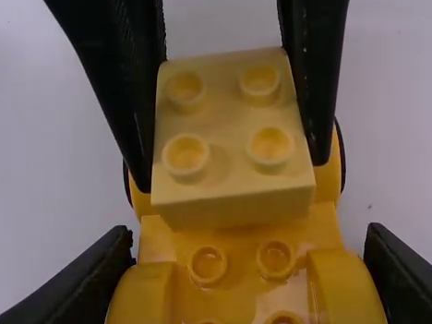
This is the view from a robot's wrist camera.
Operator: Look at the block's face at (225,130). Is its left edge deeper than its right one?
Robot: yes
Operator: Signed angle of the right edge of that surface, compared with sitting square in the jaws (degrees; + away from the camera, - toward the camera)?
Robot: -5
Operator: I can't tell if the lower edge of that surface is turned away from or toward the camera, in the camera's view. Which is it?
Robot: toward
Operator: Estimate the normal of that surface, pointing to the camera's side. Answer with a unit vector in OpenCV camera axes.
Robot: [-0.17, -0.42, -0.89]
